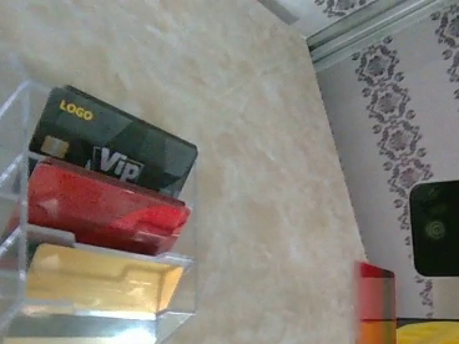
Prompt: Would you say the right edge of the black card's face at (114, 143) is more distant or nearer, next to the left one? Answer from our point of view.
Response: More distant

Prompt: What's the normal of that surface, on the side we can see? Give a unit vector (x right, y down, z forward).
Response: [0.63, 0.30, -0.71]

